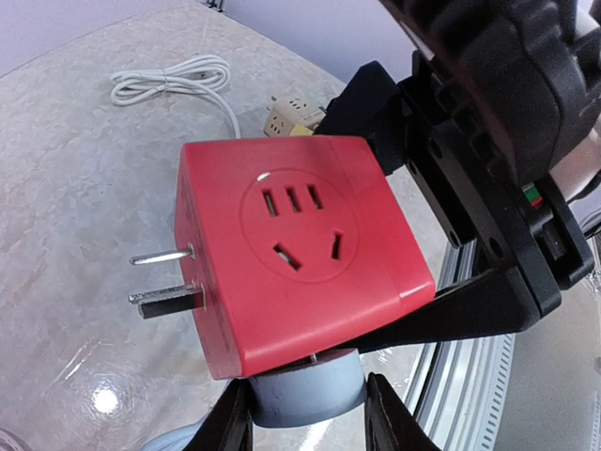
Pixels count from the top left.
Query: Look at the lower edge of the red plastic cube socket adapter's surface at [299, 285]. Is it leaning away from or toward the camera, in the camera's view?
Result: Toward
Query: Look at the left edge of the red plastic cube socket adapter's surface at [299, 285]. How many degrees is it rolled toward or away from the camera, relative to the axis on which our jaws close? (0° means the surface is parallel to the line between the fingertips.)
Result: Toward by 21°
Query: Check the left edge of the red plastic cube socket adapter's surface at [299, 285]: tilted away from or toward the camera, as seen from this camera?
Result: Toward
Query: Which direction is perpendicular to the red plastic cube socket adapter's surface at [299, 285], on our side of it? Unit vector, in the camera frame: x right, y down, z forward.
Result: [0.35, -0.43, -0.83]
